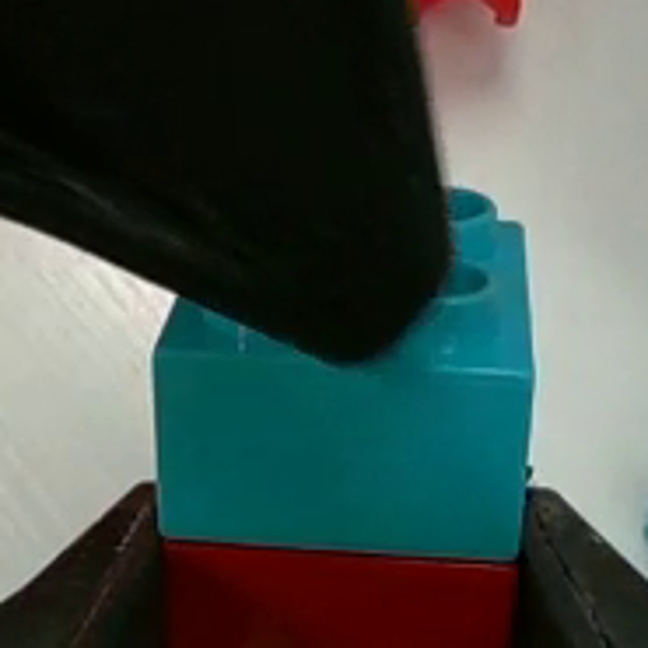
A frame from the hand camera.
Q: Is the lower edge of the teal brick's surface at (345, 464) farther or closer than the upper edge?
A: Farther.
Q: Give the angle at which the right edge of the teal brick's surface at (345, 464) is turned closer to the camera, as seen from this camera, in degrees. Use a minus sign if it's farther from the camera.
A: 6
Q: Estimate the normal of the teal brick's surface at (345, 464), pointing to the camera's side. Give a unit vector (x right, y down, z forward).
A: x=-0.10, y=0.45, z=-0.89
